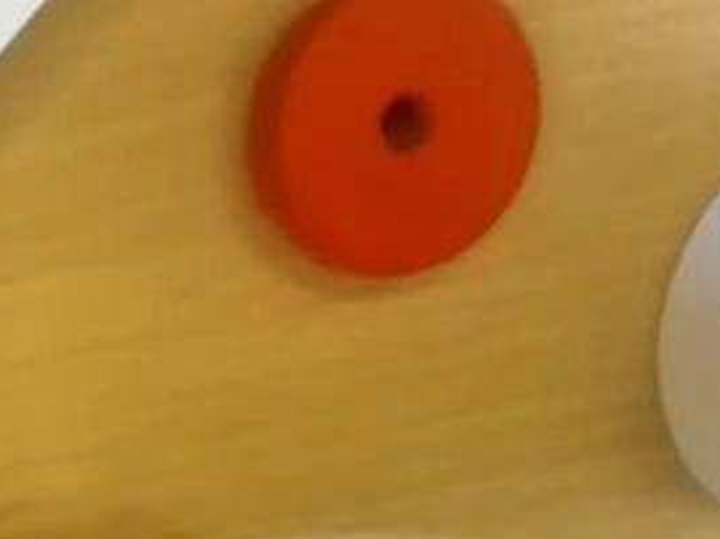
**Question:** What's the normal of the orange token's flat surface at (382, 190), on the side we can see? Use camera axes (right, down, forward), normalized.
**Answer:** (0.34, 0.09, -0.94)

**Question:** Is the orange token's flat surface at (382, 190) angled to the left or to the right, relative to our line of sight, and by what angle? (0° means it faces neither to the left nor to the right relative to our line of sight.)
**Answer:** 20° to the right

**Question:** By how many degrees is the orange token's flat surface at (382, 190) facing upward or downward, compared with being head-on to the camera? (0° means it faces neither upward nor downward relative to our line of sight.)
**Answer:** 3° downward

